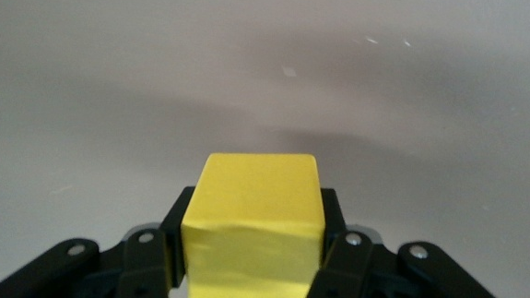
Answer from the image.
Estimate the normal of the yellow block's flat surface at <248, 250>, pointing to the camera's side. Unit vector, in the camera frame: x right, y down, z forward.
[-0.08, 0.43, -0.90]
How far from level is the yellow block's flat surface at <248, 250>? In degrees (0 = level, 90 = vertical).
5°.
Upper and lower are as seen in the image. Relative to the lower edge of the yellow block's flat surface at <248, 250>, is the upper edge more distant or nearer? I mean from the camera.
Nearer.
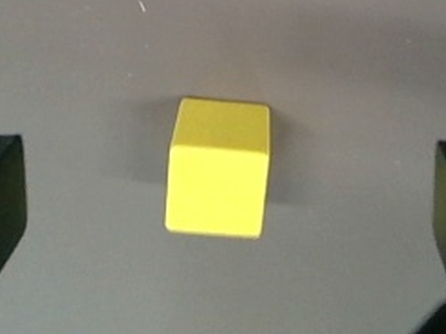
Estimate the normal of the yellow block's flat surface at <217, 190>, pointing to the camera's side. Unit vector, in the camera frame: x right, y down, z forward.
[-0.08, 0.47, -0.88]
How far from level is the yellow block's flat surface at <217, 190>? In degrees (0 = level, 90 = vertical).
7°.
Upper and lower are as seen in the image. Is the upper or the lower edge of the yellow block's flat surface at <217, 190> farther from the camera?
Lower.
